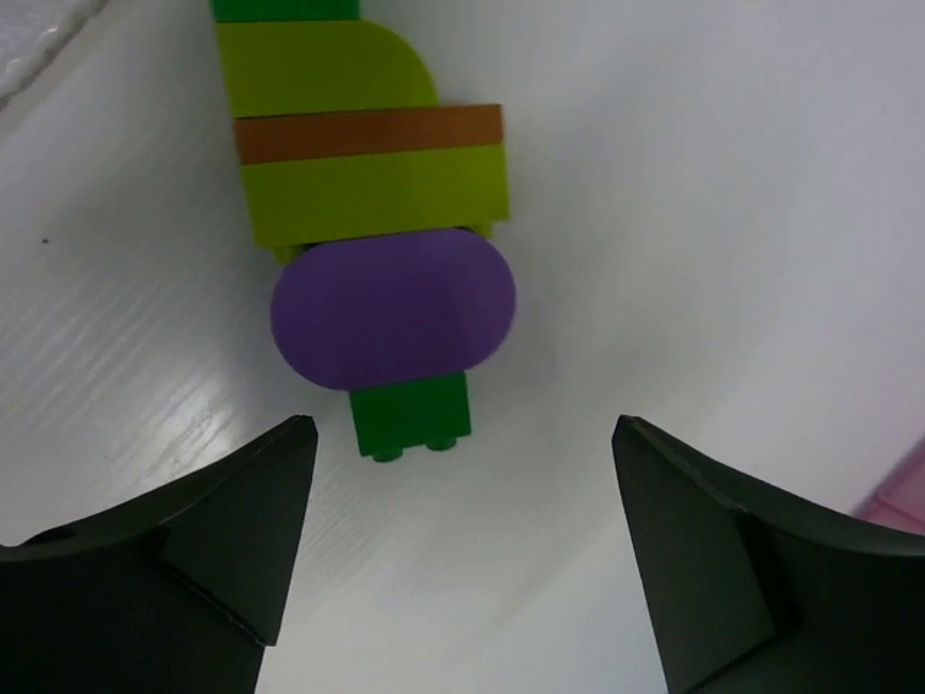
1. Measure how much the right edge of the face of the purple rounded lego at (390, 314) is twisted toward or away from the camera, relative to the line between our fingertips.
Away by 15°
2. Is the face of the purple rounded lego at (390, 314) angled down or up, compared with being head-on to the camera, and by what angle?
Down by 10°
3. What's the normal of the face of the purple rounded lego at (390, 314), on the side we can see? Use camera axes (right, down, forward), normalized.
(0.24, 0.23, -0.94)
